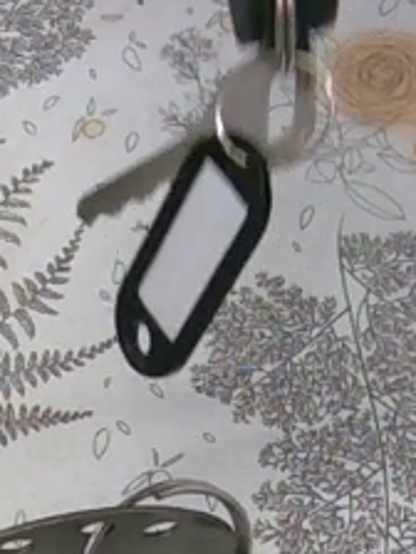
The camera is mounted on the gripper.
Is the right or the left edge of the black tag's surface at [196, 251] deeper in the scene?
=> The left edge.
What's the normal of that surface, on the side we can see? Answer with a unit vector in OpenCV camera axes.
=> x=-0.73, y=0.04, z=-0.69
